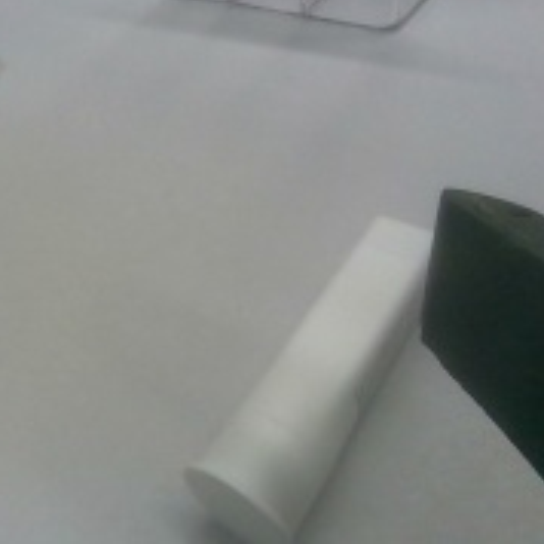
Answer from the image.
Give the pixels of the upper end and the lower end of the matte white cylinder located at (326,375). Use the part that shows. (414,222) and (234,534)
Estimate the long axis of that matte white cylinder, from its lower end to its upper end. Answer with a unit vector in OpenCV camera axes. x=0.48, y=-0.68, z=0.55
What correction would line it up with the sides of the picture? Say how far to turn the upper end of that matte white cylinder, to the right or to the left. turn it 30° to the left
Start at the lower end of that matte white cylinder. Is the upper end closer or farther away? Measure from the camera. farther away
